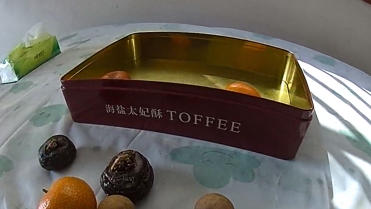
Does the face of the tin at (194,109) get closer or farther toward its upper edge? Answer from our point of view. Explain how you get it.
Normal (right, down, forward): (-0.28, 0.47, -0.84)
Result: closer
